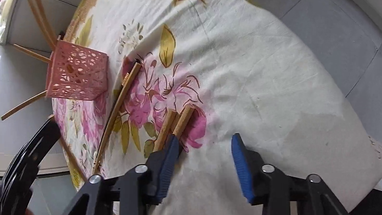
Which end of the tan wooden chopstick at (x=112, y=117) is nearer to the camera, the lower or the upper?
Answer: Upper.
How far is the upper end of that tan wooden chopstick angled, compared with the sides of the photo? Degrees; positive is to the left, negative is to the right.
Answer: -22
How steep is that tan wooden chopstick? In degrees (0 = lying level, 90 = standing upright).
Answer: 0 degrees.
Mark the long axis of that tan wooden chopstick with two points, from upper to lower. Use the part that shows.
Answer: (x=138, y=63) and (x=93, y=174)
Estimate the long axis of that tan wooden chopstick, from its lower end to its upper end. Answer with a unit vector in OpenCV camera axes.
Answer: x=0.55, y=-0.78, z=-0.31
